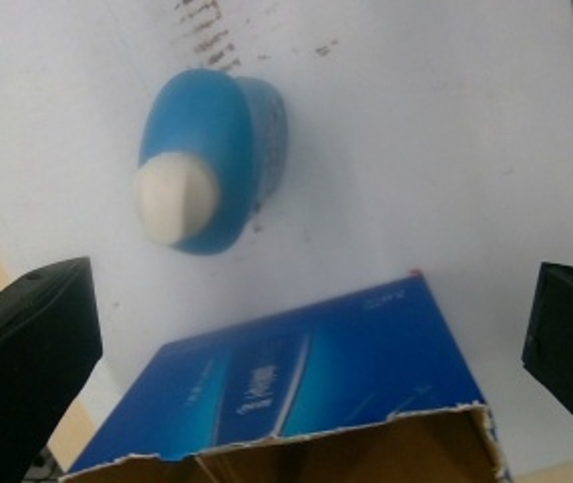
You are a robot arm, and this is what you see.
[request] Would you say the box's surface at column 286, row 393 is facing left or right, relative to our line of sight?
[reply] Left
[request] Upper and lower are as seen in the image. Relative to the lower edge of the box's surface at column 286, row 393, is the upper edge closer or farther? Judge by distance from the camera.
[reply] Farther
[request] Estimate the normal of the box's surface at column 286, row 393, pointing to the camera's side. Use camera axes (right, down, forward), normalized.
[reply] x=-0.32, y=-0.91, z=-0.25
